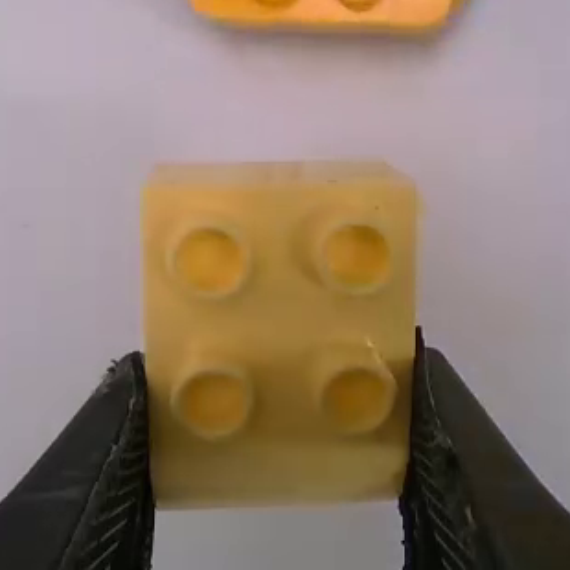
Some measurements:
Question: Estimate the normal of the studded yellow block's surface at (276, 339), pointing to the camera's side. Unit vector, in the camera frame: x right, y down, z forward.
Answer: (0.05, 0.29, -0.96)

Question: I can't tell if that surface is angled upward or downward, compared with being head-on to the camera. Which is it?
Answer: down

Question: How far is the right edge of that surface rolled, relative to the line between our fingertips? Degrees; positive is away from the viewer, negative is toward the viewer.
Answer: 1

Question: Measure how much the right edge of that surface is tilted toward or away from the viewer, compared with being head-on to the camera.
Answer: away by 2°

